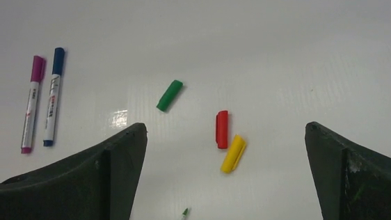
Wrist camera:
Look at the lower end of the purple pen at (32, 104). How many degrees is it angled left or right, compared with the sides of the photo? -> Left by 9 deg.
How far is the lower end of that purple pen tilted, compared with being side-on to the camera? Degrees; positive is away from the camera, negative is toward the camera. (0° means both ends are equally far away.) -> -18
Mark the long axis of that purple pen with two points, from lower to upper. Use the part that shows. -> (24, 153) and (39, 56)
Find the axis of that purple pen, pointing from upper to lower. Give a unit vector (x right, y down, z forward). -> x=0.05, y=0.95, z=-0.30
